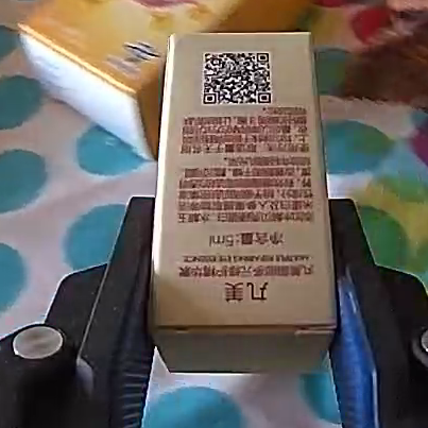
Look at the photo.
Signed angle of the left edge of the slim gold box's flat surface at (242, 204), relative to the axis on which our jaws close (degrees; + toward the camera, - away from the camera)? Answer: -3
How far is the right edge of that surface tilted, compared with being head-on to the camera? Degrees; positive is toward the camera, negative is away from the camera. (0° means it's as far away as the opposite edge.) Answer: 3
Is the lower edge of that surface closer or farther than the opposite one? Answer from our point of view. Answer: closer
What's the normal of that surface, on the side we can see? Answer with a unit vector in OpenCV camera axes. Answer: [-0.08, -0.47, -0.88]
